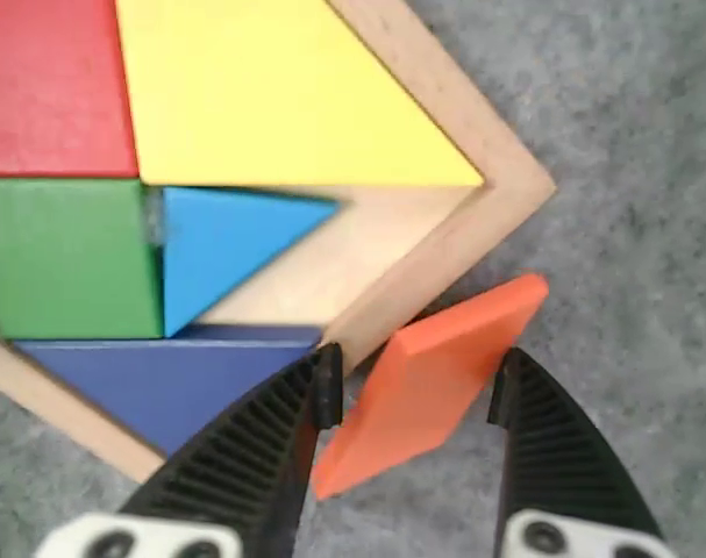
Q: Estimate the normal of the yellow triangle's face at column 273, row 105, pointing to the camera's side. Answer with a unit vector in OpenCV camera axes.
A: (-0.01, 0.36, -0.93)
